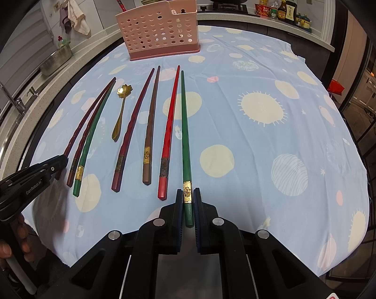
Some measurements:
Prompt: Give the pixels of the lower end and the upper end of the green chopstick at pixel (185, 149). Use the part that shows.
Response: (189, 228) and (182, 70)

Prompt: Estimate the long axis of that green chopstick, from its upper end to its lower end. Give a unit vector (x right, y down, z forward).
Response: [0.05, 0.84, -0.54]

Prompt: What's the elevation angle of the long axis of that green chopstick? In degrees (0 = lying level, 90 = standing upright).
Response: 1 deg.

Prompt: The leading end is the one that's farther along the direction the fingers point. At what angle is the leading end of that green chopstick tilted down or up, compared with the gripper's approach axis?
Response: Up by 46 deg.

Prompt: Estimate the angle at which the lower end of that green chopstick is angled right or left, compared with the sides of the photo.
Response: Right by 3 deg.

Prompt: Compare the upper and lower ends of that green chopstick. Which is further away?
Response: Upper.

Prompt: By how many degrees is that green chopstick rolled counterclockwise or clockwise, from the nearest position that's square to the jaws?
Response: Counterclockwise by 4 deg.

